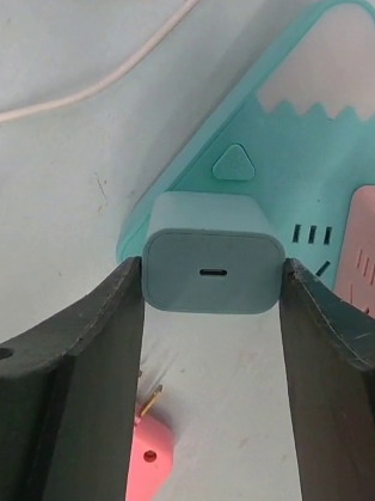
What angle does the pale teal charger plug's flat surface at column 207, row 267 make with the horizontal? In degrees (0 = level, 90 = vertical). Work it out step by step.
Normal (right, down, forward): [-0.01, 0.32, -0.95]
Up: [0.04, 0.17, -0.99]
Result: 9°
